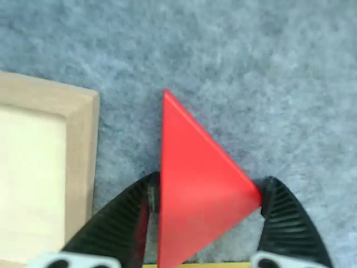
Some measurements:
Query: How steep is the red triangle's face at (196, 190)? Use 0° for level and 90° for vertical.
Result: 6°
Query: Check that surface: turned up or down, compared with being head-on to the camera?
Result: Down
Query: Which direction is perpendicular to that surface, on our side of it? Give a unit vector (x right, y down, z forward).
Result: [0.03, 0.37, -0.93]
